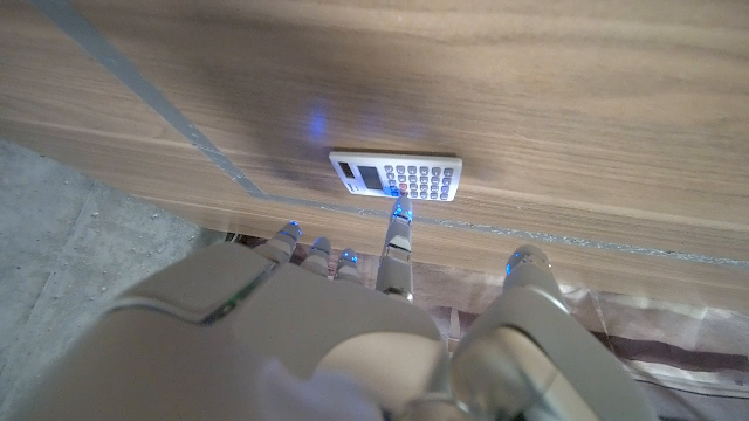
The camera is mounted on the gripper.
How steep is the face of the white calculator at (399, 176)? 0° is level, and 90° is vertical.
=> 0°
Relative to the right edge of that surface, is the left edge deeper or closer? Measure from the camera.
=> Deeper
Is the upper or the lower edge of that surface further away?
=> Lower
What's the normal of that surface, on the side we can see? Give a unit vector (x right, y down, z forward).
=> [-0.15, 0.93, -0.32]
